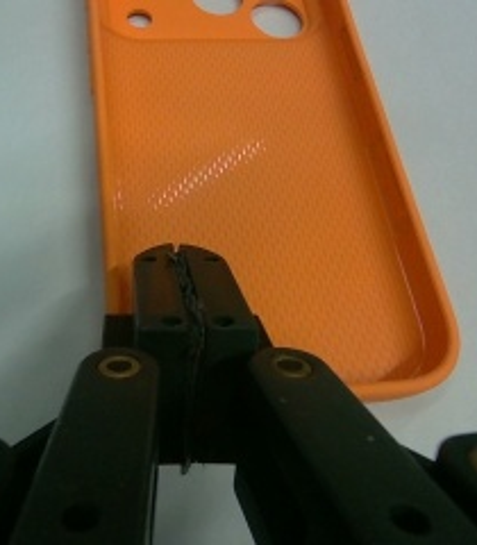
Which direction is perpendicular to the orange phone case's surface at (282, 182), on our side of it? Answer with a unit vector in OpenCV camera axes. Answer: (0.26, -0.39, -0.88)
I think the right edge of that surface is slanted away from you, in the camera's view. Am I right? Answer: Yes.
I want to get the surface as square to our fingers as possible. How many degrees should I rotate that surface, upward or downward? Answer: Turn it 41 degrees down.
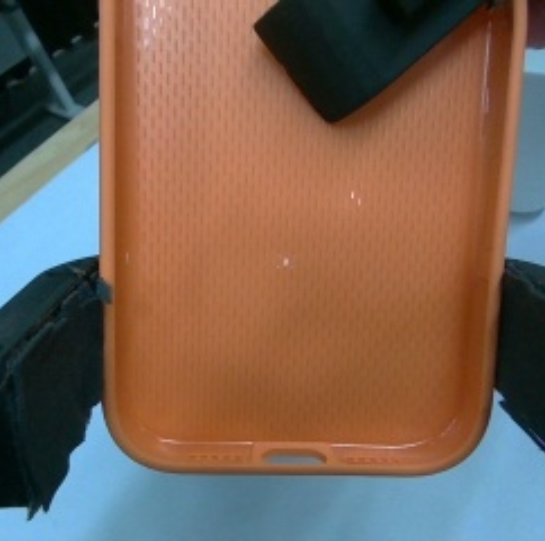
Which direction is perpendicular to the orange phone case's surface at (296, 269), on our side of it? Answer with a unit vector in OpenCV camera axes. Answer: (0.02, 0.10, -0.99)
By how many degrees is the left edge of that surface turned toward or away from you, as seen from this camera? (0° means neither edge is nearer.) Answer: 4 degrees toward.
